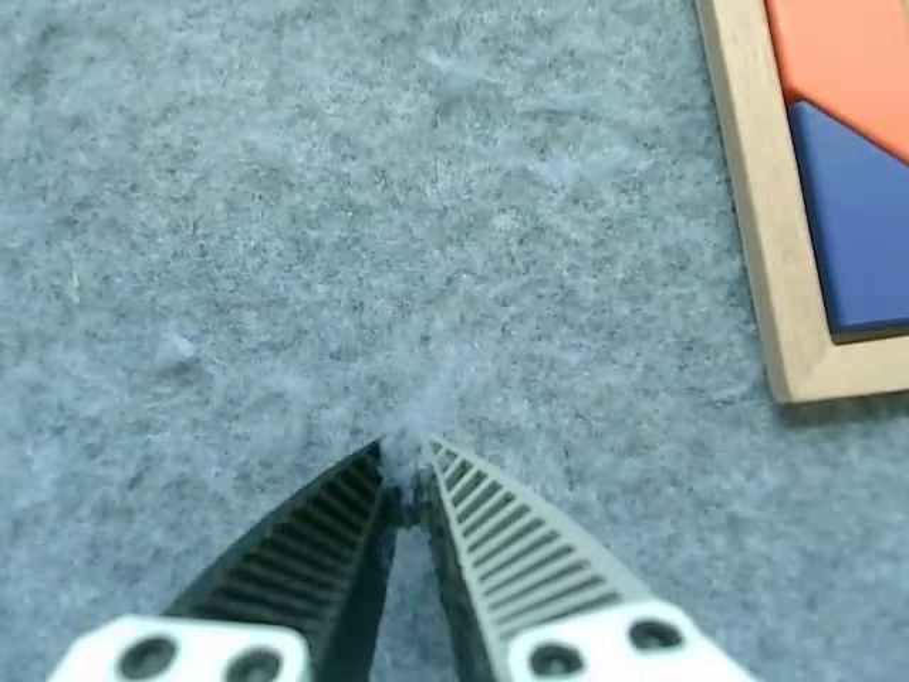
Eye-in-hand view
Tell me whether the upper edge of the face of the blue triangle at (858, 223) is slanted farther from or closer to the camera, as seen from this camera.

farther

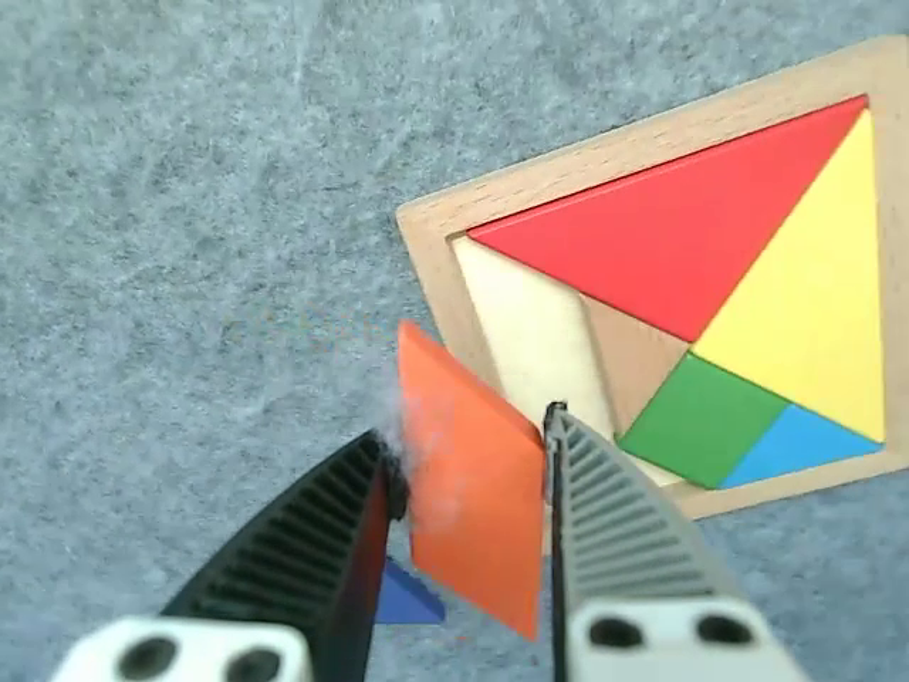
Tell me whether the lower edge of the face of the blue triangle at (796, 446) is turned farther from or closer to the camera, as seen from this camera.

farther

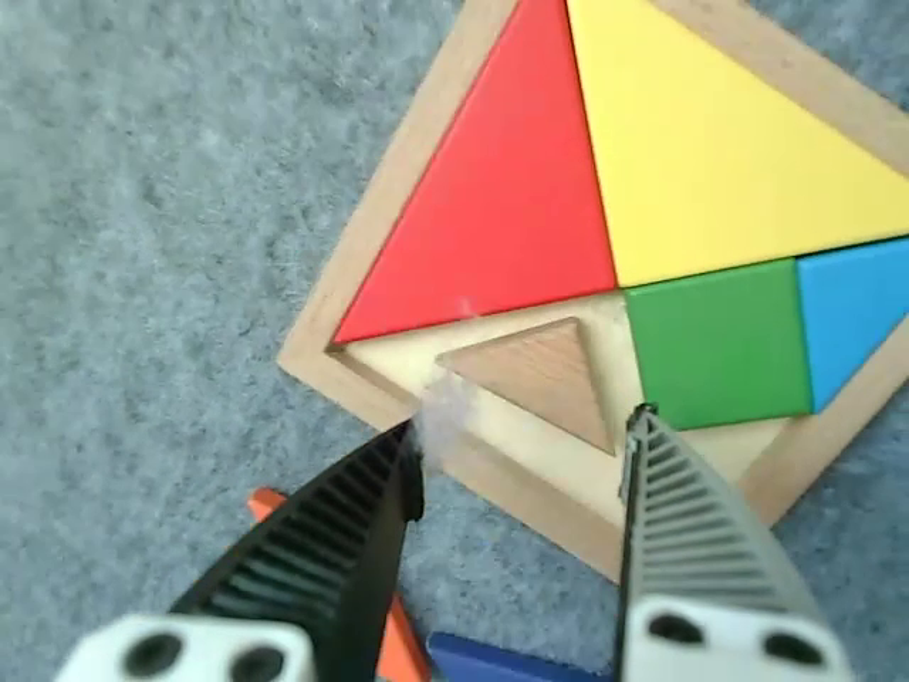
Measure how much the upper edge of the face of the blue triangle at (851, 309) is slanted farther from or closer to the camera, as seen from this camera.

closer by 15 degrees

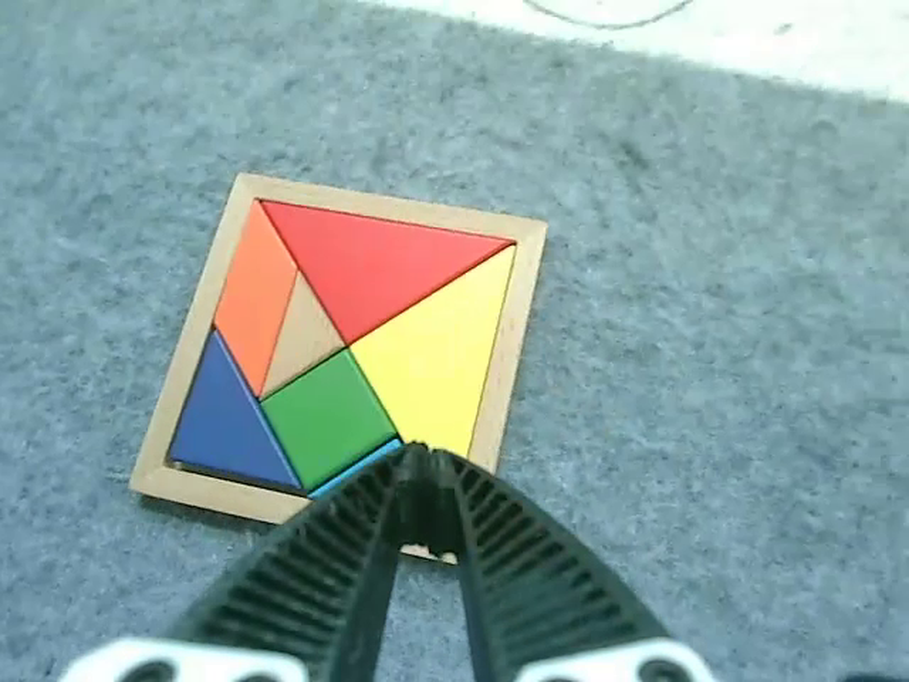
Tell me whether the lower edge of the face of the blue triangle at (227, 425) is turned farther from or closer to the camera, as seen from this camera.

closer

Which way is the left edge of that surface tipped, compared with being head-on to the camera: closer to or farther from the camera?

farther

